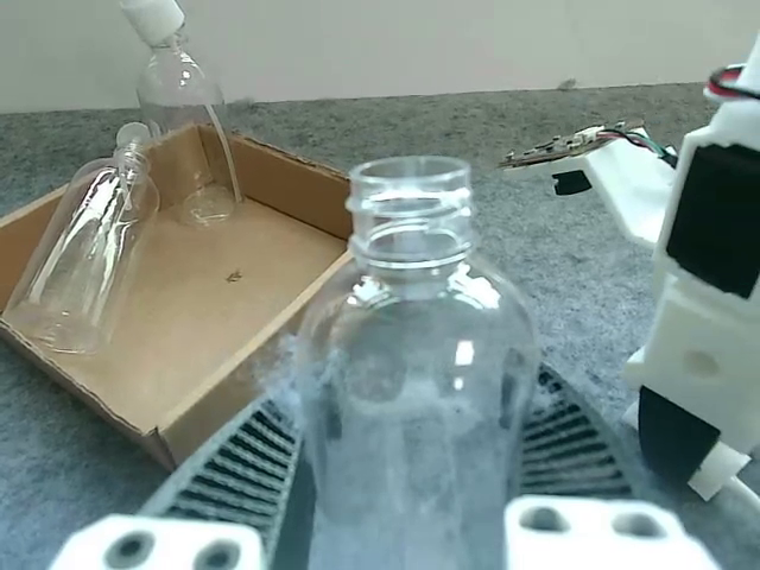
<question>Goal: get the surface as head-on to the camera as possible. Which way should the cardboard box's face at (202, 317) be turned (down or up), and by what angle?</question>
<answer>turn it down by 43 degrees</answer>
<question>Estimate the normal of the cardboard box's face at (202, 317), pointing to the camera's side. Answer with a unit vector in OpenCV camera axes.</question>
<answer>[0.00, -0.71, -0.71]</answer>
